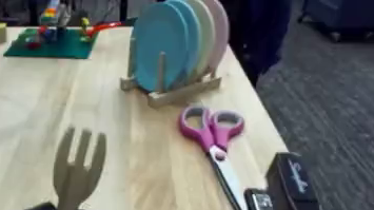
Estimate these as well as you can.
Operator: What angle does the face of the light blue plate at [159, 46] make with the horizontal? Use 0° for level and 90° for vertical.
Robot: 80 deg
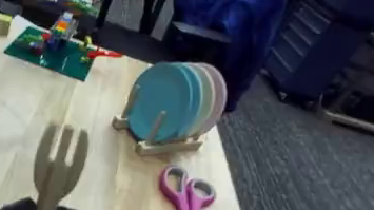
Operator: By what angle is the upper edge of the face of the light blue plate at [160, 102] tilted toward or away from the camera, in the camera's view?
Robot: away by 7 deg
